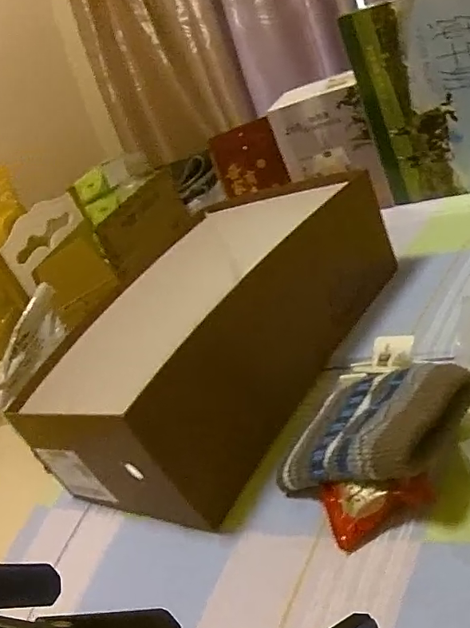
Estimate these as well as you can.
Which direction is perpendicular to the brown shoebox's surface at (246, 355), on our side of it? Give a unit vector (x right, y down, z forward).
(0.68, -0.04, -0.73)

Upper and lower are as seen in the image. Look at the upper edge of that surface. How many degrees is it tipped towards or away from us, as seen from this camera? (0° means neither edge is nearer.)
0°

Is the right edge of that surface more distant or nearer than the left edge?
more distant

